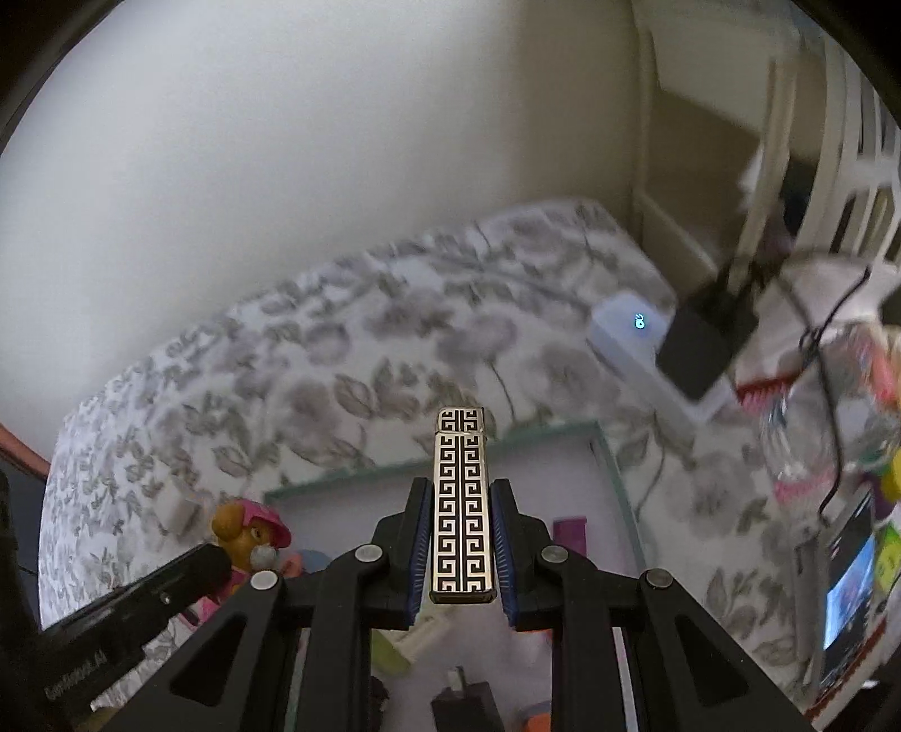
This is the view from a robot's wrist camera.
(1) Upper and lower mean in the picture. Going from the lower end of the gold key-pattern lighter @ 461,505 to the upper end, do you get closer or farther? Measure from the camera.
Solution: farther
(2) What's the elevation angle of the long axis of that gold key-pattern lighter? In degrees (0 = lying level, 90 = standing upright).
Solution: 18°
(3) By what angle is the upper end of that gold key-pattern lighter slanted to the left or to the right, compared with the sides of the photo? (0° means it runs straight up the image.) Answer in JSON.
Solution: {"direction": "left", "degrees": 2}
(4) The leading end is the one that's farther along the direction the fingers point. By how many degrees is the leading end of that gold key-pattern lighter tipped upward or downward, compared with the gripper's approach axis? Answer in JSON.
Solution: {"direction": "up", "degrees": 26}
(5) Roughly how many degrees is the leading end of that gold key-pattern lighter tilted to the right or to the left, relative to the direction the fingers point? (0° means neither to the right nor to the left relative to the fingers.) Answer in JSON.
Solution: {"direction": "left", "degrees": 1}
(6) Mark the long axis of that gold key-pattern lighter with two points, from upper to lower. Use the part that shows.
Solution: 459,407 and 464,603
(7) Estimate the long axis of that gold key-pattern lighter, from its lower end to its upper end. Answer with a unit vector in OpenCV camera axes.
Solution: [0.00, -0.59, 0.81]
